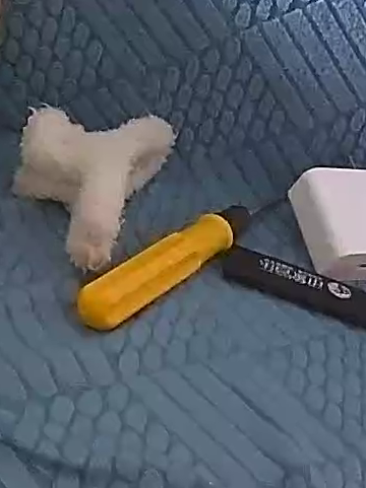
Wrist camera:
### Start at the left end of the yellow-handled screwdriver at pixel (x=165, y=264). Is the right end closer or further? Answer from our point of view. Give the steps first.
Ends: right (x=251, y=211); left (x=81, y=319)
Axis, left to right (right, down, forward): (0.58, -0.36, 0.73)
Result: further

